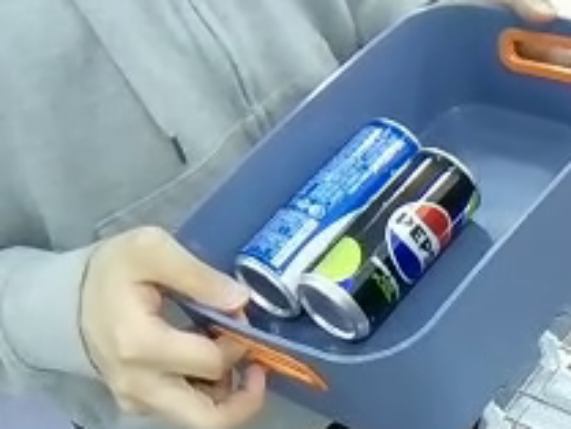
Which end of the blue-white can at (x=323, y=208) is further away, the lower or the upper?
Upper.

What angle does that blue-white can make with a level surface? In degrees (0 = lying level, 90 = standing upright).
0°.

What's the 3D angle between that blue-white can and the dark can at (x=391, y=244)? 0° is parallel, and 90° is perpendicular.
3°.

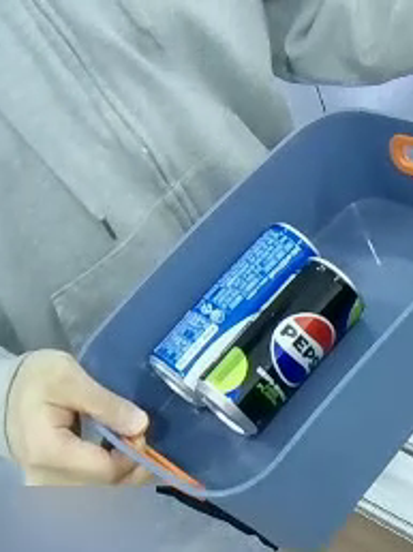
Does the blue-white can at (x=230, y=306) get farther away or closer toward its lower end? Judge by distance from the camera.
Closer.

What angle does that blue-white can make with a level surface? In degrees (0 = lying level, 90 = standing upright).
5°.

